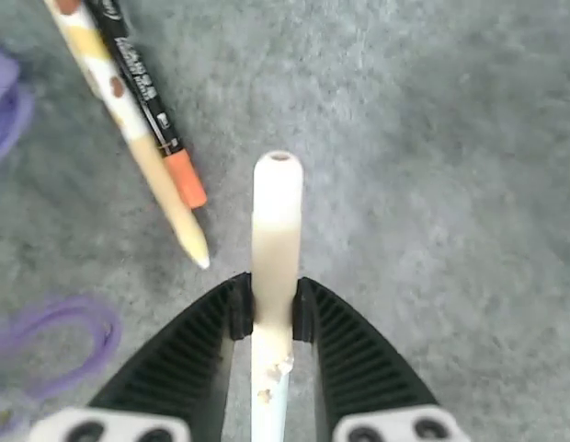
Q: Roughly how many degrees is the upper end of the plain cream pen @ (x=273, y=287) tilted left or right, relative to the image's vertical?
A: 2 deg right
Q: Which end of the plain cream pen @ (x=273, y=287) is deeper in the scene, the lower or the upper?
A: lower
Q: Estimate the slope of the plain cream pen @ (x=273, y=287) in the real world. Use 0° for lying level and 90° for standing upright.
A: 4 deg
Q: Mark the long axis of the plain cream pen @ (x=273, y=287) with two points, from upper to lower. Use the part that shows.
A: (x=277, y=151) and (x=269, y=441)
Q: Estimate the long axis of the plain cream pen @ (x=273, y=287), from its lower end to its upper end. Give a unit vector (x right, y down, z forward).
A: x=0.04, y=-0.91, z=-0.42
